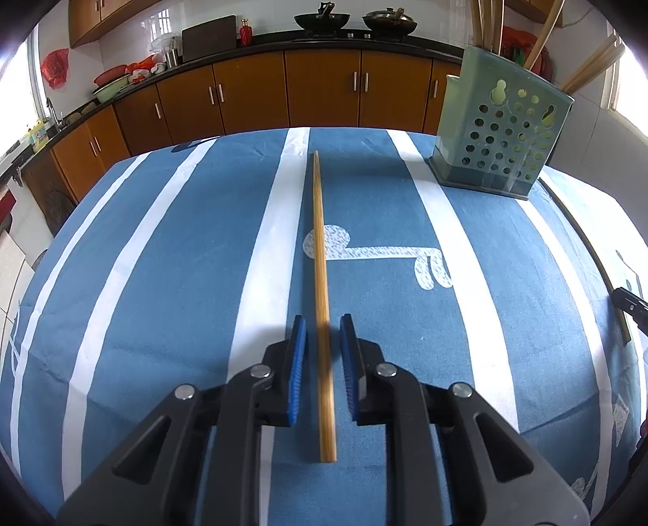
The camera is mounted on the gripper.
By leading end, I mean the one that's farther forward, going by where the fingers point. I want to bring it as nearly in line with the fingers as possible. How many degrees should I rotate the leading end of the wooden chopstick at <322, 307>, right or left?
Turn it right by 2 degrees

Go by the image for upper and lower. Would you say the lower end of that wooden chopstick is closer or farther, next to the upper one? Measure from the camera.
Closer

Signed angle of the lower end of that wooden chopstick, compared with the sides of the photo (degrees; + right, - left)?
2

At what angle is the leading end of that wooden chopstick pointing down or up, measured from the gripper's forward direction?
Up by 37 degrees

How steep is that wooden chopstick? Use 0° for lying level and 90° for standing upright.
0 degrees

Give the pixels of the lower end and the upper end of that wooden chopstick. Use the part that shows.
<328, 462> and <316, 150>

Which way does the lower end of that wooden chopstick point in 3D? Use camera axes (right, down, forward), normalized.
x=0.04, y=0.79, z=-0.62

